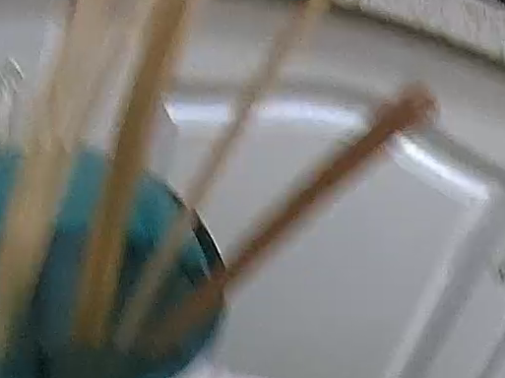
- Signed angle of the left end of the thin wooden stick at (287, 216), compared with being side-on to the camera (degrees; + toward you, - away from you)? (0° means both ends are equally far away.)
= -7
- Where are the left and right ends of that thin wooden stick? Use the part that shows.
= (154, 353) and (431, 94)
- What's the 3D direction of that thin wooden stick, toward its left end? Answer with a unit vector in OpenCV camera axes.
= x=-0.68, y=0.72, z=0.12
